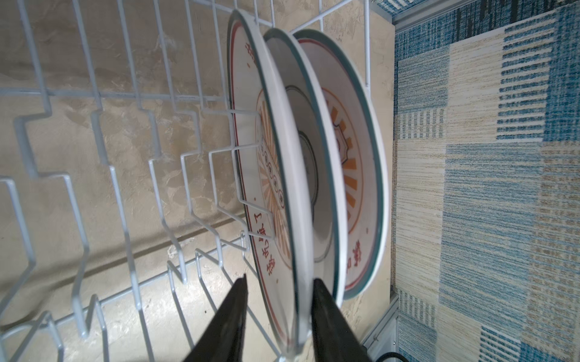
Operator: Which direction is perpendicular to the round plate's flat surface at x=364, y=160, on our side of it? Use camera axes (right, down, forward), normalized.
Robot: [-0.90, 0.10, -0.43]
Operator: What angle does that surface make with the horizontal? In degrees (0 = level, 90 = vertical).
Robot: 74°
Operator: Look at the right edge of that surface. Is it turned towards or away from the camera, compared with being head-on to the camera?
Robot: towards
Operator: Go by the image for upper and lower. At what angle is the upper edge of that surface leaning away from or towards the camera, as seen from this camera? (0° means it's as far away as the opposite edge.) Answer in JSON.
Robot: {"direction": "towards", "degrees": 4}
